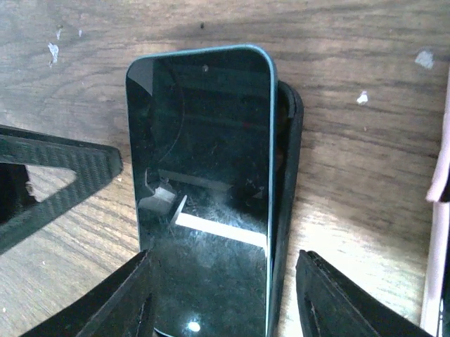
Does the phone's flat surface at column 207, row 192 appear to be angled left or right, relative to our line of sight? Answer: Left
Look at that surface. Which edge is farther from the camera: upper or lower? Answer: The lower edge
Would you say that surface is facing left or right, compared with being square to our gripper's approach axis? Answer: Left
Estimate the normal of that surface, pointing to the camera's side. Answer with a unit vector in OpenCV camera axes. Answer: x=-0.43, y=0.20, z=-0.88
